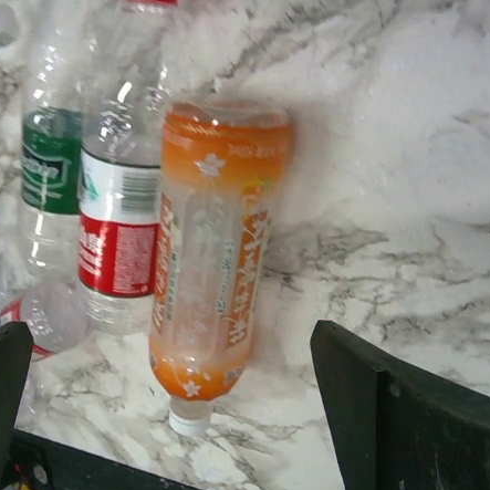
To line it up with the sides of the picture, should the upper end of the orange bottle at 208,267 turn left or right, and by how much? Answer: Turn it 7 degrees left
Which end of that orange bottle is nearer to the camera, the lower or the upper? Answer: Upper
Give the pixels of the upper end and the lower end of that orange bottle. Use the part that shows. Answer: 228,98 and 189,435
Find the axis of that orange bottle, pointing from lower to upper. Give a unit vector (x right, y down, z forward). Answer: x=0.13, y=-0.91, z=-0.39
